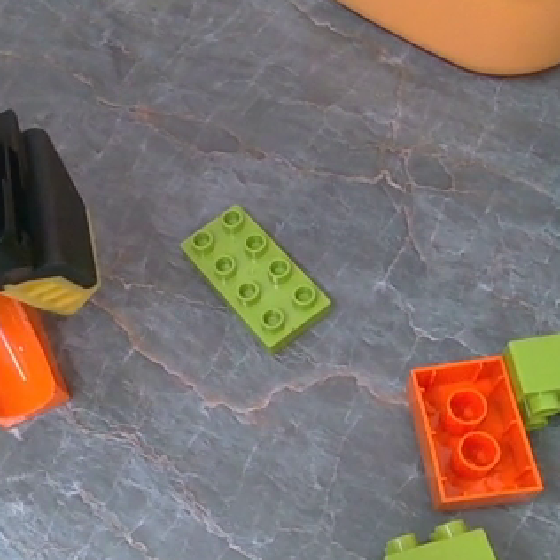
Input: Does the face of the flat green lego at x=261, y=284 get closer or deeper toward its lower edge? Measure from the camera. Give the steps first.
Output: Normal (right, down, forward): [-0.05, -0.49, -0.87]
Result: closer
